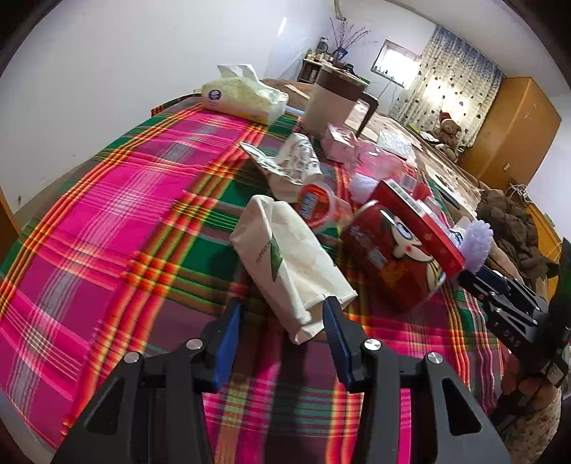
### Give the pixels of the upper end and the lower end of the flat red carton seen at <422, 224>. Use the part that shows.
<379, 182> and <460, 270>

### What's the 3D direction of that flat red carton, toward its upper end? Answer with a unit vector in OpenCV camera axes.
[-0.61, -0.70, 0.38]

